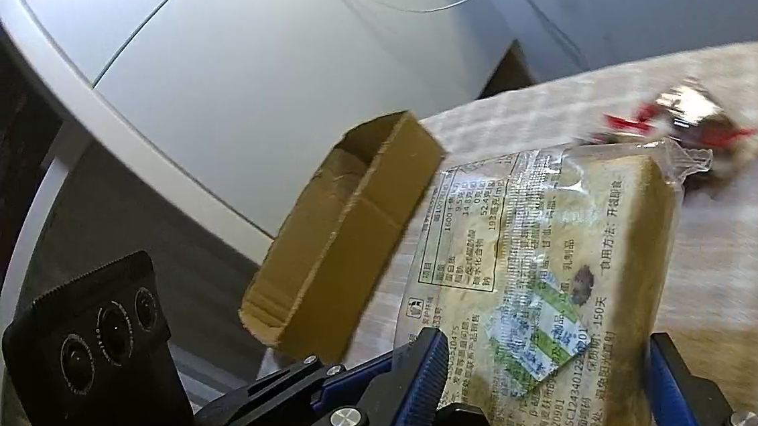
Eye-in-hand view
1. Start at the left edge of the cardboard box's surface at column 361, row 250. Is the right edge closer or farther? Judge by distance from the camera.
farther
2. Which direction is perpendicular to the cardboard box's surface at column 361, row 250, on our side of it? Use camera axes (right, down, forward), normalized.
(0.54, 0.02, -0.84)
